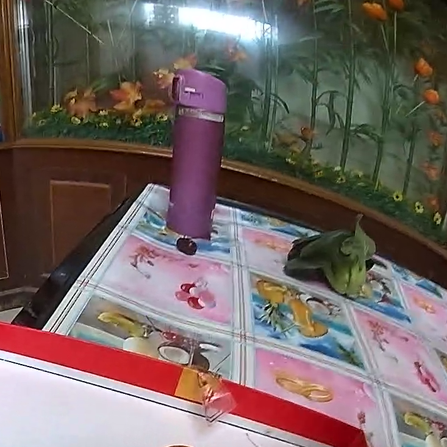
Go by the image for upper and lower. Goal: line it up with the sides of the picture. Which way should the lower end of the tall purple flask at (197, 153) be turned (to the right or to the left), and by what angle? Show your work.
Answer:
Ends: lower (187, 236); upper (201, 71)
Result: turn it 5 degrees right
